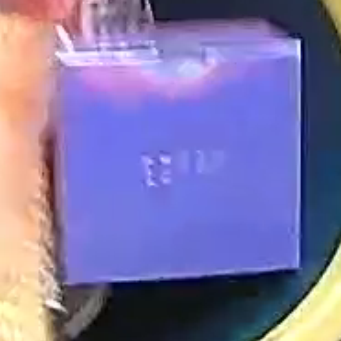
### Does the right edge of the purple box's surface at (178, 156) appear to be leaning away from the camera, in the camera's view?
Yes.

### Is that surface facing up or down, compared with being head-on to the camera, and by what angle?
Down by 7°.

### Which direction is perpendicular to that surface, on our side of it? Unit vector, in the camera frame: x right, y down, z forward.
[0.16, 0.13, -0.98]

